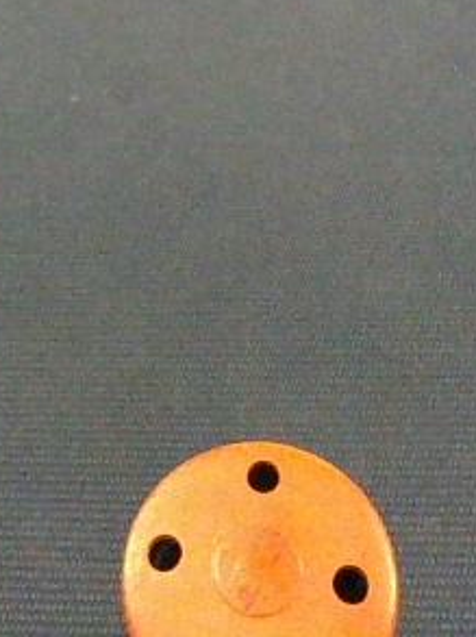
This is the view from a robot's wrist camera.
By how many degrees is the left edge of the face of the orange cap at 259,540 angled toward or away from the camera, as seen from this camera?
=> 0°.
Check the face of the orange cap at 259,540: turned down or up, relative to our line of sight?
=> Up.
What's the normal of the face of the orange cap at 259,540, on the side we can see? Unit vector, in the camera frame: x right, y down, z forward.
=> x=-0.02, y=-0.54, z=-0.84
